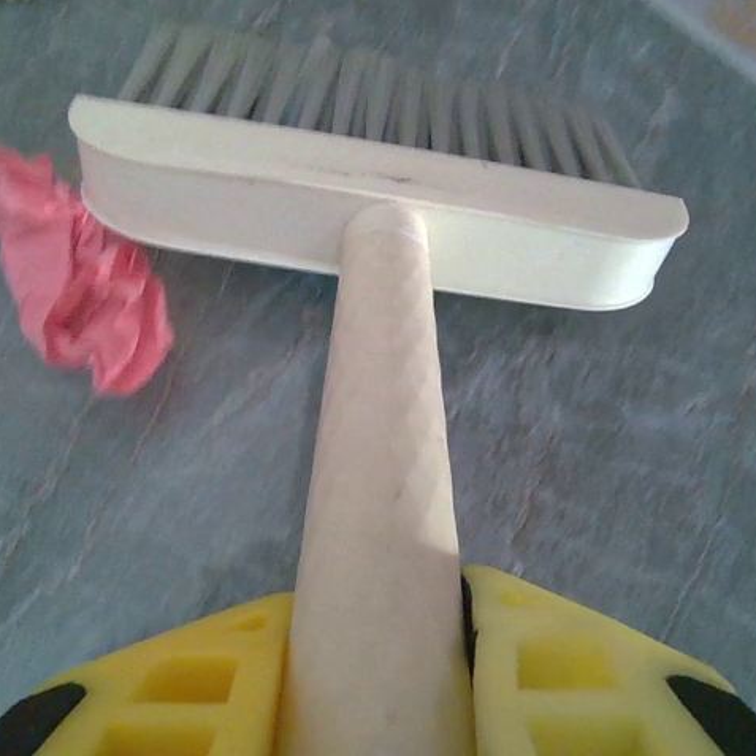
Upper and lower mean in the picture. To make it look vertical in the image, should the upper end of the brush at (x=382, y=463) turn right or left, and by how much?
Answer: 0°
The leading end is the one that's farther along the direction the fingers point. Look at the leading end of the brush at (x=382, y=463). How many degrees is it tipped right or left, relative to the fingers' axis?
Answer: 0°
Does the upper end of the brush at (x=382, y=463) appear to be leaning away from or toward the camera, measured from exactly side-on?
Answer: away
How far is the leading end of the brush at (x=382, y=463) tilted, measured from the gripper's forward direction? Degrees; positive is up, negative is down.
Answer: 18
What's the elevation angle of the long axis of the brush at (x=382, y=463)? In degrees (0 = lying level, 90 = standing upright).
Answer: 28°
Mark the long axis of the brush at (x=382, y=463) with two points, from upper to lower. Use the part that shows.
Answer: (x=380, y=202) and (x=384, y=755)
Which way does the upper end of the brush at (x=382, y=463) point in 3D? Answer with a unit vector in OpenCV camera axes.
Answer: [0.00, -0.69, 0.73]
